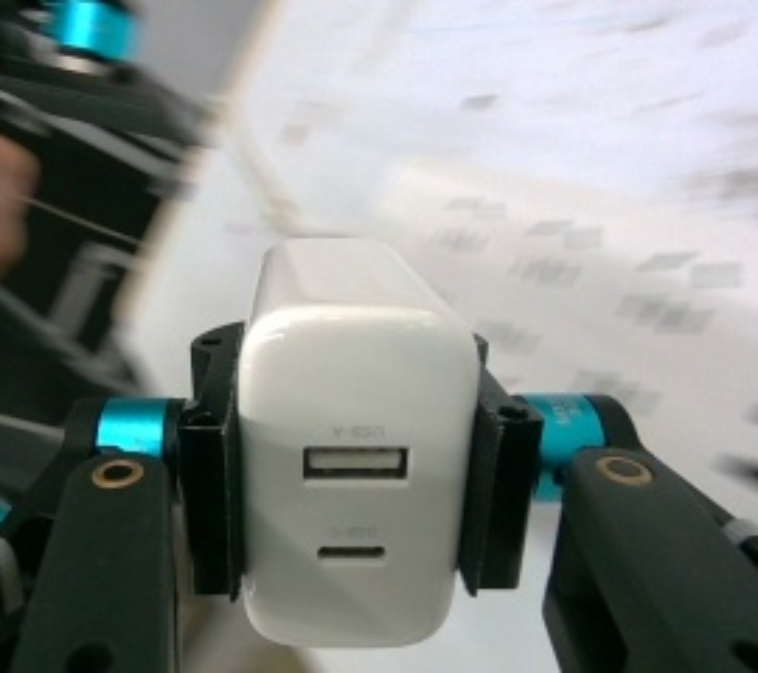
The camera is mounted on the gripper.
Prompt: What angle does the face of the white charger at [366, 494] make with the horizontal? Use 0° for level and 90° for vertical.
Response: 63°

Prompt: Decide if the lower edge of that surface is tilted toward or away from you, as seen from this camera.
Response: away

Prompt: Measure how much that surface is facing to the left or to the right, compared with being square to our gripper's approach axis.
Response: 2° left

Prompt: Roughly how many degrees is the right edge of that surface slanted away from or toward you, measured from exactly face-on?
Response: 7° away

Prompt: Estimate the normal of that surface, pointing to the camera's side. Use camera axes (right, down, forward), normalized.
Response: x=0.13, y=0.27, z=-0.95

